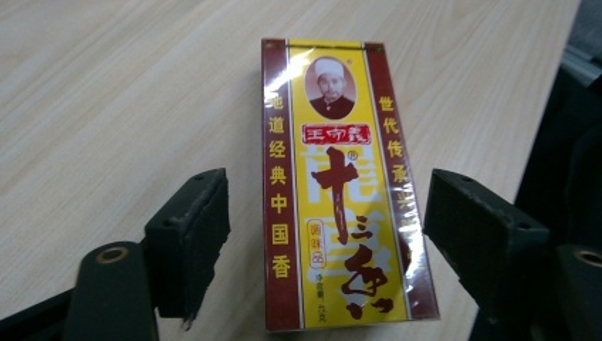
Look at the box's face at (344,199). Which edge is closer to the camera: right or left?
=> Left.
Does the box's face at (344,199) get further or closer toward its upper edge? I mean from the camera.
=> Further.
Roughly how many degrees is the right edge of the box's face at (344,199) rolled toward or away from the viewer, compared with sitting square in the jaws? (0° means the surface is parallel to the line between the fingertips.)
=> Away by 5 degrees.
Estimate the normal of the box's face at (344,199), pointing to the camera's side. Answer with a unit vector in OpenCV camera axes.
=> [0.09, -0.36, -0.93]
